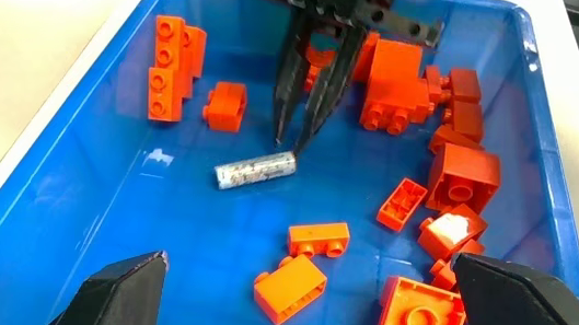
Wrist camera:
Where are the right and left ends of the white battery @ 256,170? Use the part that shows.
295,161 and 216,178
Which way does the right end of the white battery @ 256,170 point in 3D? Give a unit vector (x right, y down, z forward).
(0.94, -0.19, 0.30)
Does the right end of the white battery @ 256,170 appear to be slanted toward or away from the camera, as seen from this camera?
Away from the camera
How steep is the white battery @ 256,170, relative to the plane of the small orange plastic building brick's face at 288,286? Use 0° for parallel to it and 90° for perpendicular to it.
1 degree
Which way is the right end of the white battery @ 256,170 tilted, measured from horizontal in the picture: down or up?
Up
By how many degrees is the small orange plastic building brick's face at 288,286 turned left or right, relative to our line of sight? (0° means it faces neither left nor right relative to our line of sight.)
Right by 4 degrees
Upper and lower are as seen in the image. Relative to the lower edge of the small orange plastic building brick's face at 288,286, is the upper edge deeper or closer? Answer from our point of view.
Deeper
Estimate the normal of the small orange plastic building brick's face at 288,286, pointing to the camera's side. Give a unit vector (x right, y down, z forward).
(0.07, -0.68, -0.73)
